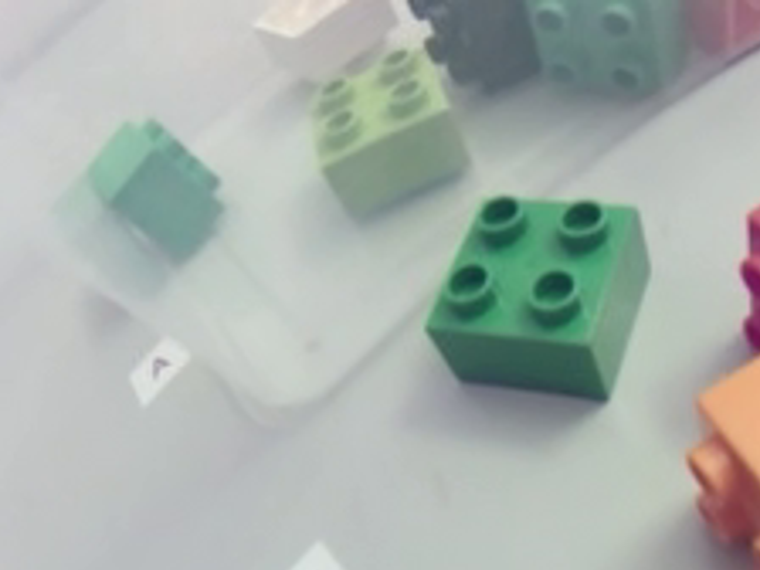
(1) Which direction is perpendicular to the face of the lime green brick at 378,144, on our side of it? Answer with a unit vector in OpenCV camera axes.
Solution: (0.54, 0.57, -0.62)
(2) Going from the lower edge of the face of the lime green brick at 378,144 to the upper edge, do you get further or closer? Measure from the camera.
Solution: Closer
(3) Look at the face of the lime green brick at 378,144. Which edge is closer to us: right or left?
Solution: The left edge
